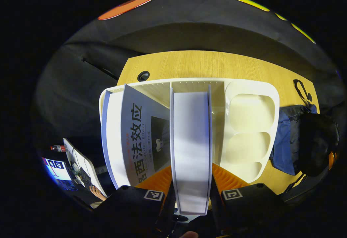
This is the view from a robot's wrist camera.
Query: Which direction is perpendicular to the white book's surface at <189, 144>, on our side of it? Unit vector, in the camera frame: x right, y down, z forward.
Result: [-0.20, -0.11, -0.97]
